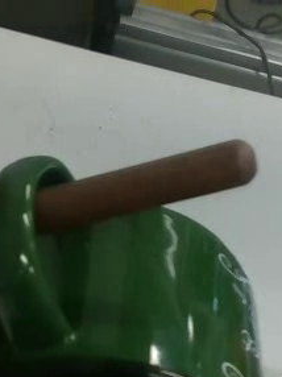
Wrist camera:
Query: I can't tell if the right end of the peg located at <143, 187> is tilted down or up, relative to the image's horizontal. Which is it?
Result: up
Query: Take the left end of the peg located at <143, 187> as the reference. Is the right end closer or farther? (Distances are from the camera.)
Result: closer
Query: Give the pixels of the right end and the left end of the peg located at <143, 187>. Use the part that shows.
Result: <255, 159> and <34, 215>
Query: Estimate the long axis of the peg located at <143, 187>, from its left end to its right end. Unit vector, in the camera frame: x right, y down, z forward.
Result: x=0.93, y=-0.23, z=-0.29
